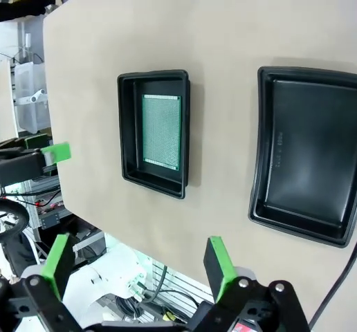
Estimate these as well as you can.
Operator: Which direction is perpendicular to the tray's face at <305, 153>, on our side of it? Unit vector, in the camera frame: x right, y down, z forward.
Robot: [-0.57, 0.24, -0.79]
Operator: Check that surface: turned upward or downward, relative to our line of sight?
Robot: Down.
